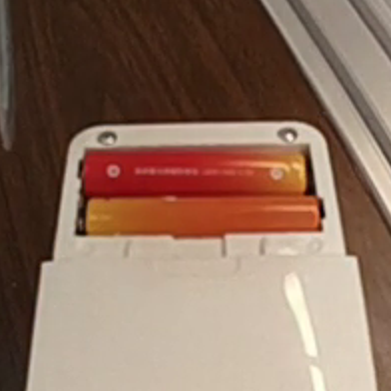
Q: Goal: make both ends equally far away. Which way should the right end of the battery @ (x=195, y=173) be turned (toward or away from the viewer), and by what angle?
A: turn it 2 degrees toward the viewer
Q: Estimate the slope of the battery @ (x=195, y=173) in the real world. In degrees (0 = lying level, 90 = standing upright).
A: 3 degrees
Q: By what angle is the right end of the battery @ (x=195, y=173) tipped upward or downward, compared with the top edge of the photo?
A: 1 degree upward
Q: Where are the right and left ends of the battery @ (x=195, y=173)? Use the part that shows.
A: (x=308, y=172) and (x=82, y=175)
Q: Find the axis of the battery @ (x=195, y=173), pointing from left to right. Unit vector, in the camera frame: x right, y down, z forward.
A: [1.00, -0.02, 0.03]
